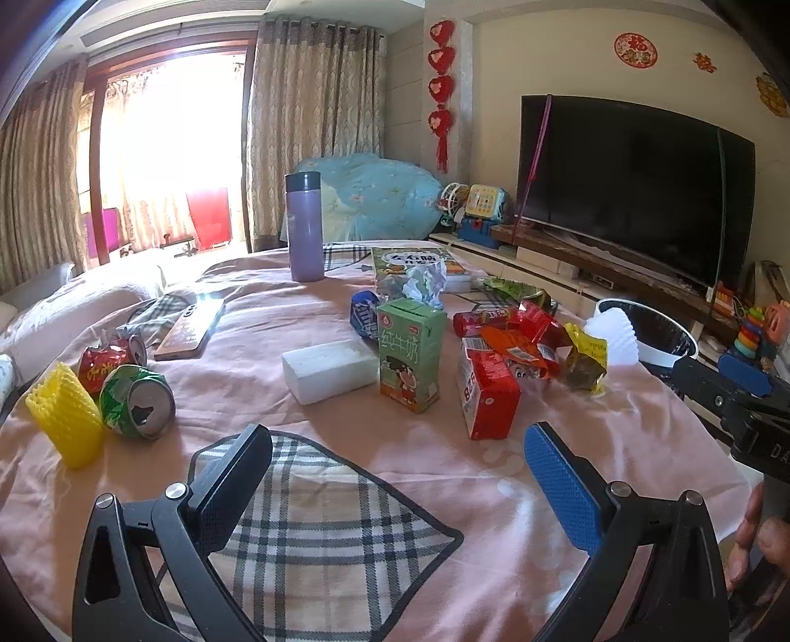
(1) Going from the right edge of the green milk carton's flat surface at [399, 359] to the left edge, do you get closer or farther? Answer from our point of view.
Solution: farther
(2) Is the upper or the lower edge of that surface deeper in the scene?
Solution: the lower edge
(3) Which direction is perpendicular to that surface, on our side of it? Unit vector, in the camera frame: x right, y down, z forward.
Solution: x=-0.67, y=0.32, z=-0.67
